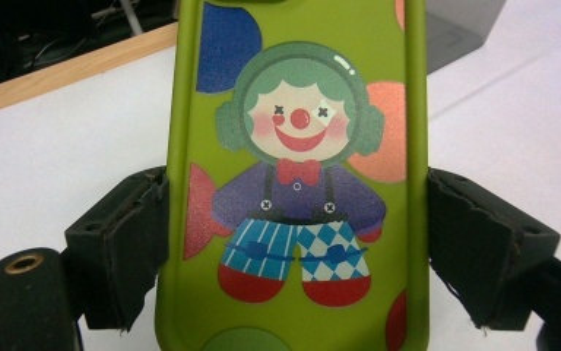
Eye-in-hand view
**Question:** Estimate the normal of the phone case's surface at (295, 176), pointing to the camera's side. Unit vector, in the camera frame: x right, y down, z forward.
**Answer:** (0.07, -0.11, -0.99)

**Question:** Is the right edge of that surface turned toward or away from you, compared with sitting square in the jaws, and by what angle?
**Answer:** Away by 1 degree

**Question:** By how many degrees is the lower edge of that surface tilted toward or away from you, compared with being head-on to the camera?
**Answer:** Toward by 6 degrees

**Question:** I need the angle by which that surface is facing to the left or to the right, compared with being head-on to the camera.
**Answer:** Right by 7 degrees

